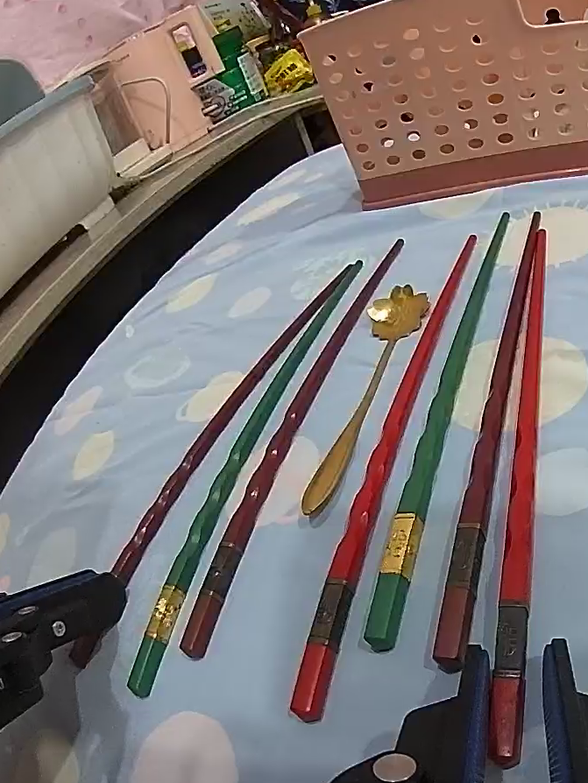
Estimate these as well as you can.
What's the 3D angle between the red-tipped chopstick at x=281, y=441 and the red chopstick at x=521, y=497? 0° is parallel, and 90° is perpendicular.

5°

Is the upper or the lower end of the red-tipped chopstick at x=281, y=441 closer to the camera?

The lower end

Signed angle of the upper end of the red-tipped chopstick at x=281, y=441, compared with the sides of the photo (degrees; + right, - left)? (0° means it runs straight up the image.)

27

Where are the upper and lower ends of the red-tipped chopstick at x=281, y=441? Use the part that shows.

x=402, y=239 and x=189, y=657

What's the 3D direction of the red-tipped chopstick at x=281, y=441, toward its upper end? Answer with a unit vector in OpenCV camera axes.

(0.39, -0.69, 0.61)

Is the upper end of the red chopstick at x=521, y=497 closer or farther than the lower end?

Farther

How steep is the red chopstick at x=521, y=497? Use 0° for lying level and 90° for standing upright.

1°

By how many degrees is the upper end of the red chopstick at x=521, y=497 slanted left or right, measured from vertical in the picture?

Right by 4°

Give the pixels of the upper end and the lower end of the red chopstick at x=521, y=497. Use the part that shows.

x=541, y=229 and x=502, y=766

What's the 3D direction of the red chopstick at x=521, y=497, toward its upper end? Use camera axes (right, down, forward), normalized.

(0.32, -0.68, 0.66)

